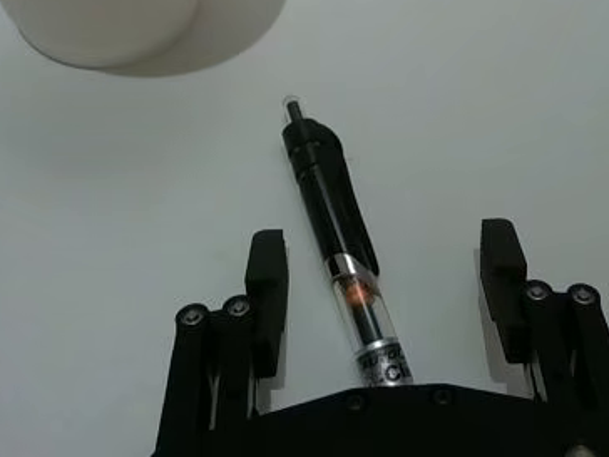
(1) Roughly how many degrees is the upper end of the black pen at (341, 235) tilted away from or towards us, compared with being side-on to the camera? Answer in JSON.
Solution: {"direction": "away", "degrees": 21}
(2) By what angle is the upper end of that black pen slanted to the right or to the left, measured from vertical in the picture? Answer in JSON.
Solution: {"direction": "left", "degrees": 18}
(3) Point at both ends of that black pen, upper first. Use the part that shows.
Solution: (295, 95) and (391, 390)
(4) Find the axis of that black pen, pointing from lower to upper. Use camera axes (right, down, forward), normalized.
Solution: (-0.28, -0.89, 0.36)
